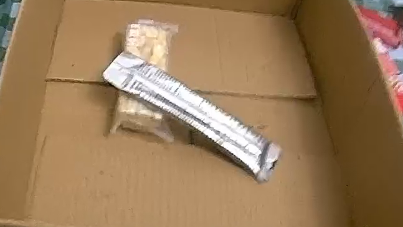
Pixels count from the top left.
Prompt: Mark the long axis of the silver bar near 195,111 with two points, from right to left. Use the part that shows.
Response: 277,165 and 111,59

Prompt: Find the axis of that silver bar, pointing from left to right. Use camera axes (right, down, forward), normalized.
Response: (0.84, 0.54, -0.02)

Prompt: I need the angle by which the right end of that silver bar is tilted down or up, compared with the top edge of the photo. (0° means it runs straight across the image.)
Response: 33° down

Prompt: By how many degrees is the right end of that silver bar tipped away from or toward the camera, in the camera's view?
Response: 2° toward

